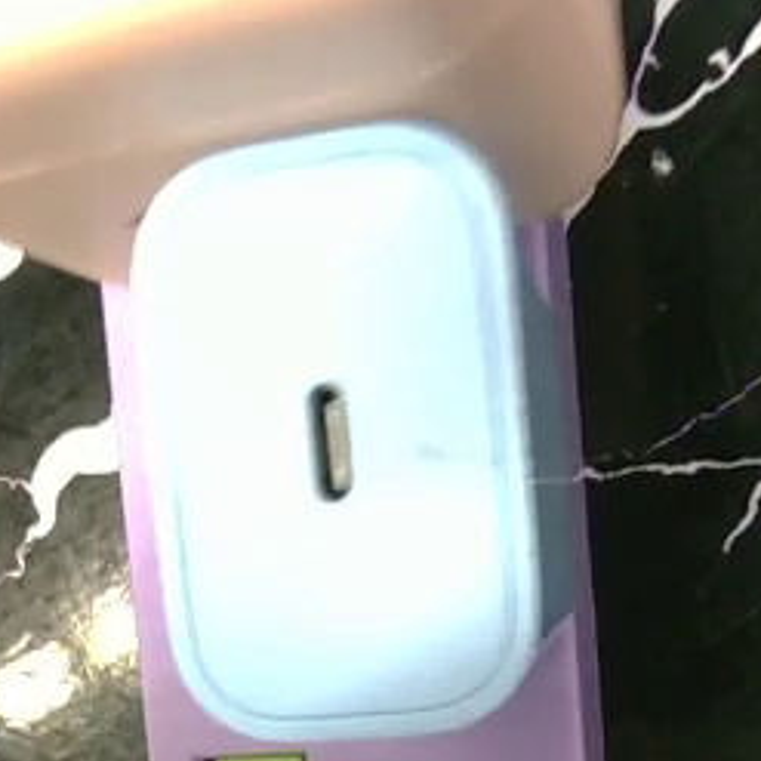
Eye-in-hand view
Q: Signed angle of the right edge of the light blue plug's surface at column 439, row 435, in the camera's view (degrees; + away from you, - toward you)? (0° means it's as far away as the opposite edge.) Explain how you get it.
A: Normal (right, down, forward): [-0.26, -0.15, -0.95]
Result: -12
